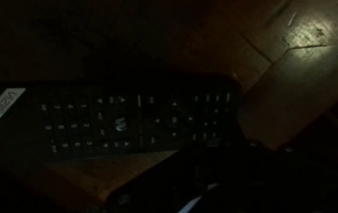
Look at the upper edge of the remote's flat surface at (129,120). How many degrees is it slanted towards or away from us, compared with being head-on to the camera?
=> 25 degrees towards
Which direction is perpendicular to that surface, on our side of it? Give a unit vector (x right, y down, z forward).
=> (0.03, 0.36, -0.93)
